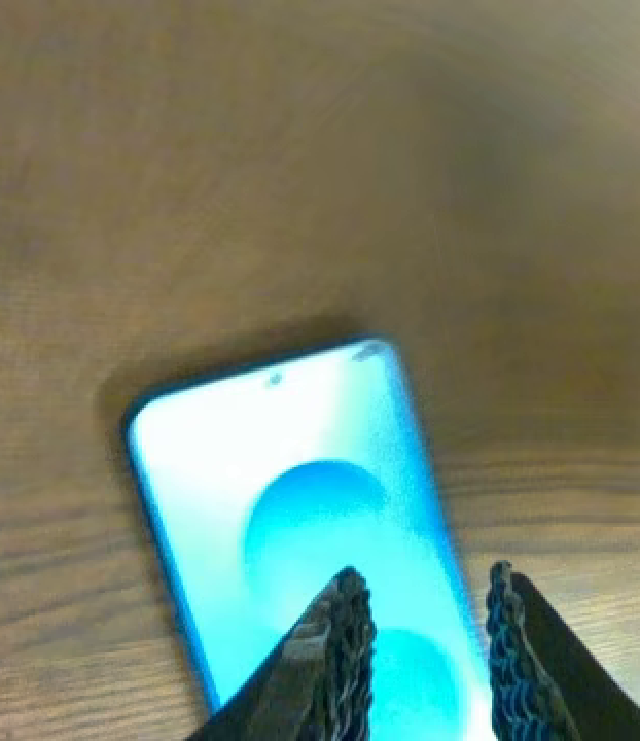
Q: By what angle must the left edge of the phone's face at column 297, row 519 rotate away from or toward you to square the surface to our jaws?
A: Turn it 32 deg away from me.
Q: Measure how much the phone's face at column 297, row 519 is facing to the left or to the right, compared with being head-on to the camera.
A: 21 deg right.
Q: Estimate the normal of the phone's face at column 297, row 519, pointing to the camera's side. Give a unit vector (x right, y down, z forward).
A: x=0.39, y=-0.11, z=-0.91
